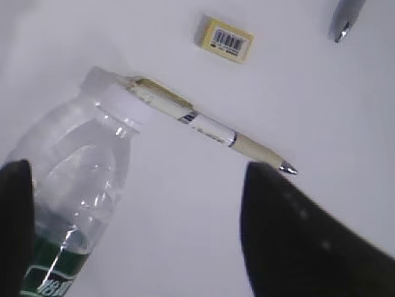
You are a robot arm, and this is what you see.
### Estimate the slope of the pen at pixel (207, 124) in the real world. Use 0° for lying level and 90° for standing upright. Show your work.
Ends: right (296, 174); left (126, 79)
Axis, left to right (right, down, forward): (0.84, 0.45, 0.30)
Up: (0.25, 0.23, -0.94)
Result: 2 degrees

